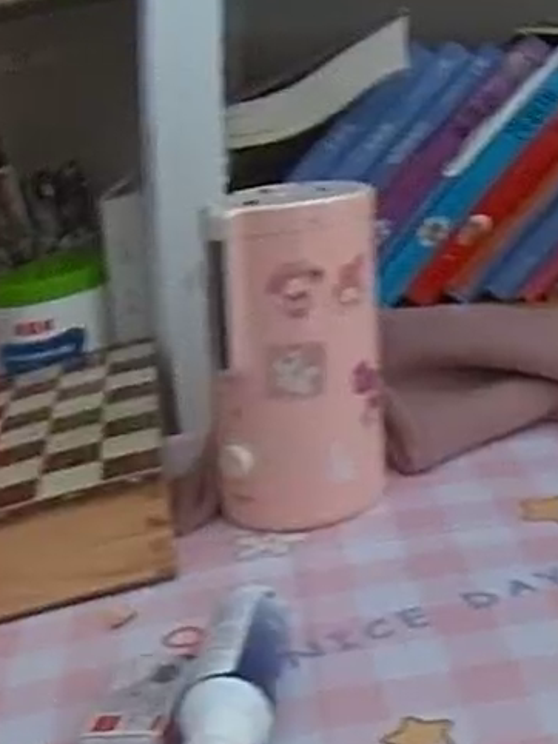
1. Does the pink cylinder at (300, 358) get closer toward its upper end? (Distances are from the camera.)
Yes
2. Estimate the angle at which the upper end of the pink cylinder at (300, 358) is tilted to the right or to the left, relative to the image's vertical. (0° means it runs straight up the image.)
To the left by 2°
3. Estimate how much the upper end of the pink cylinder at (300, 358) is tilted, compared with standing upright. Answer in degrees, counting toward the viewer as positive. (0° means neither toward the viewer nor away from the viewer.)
-1
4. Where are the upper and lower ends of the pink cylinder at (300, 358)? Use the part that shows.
(298, 185) and (309, 531)
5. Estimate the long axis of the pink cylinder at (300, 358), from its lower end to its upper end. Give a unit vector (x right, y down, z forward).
[-0.07, -0.96, -0.27]
